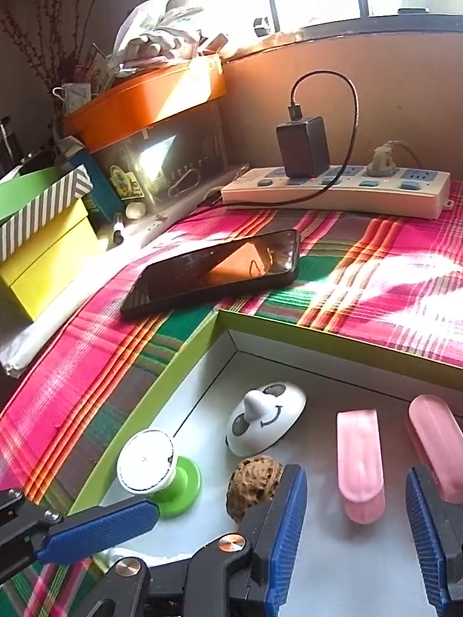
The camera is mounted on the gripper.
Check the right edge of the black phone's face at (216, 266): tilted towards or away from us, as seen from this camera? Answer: Towards.
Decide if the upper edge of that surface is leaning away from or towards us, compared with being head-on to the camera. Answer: Away.
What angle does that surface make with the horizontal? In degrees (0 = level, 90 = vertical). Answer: 0°.
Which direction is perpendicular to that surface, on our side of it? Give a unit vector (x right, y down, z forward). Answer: x=-0.34, y=-0.75, z=-0.57
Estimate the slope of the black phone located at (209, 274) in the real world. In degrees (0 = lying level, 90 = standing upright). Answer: 0°.
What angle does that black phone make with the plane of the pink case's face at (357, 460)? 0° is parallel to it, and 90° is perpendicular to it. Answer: 1°.
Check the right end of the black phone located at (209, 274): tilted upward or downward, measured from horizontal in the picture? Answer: Up.
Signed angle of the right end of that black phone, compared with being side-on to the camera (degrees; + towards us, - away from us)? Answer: 20
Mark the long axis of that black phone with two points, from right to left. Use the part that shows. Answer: (303, 252) and (117, 303)
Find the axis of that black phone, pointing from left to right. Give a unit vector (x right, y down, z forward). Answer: x=0.94, y=-0.21, z=-0.28
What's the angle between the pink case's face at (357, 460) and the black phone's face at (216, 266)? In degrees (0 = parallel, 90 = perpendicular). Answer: 5°.
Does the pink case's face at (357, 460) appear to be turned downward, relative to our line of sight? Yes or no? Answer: No.
